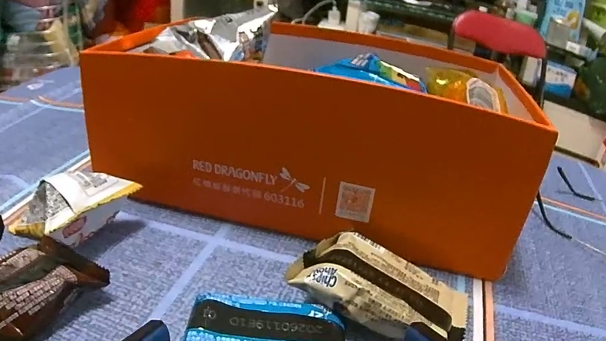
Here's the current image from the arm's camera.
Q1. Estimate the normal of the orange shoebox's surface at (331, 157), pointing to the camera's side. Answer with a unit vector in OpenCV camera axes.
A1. [-0.23, 0.45, -0.86]

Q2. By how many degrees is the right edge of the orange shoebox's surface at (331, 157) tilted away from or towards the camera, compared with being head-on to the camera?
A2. 11° towards

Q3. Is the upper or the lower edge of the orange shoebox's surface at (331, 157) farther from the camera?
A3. Lower

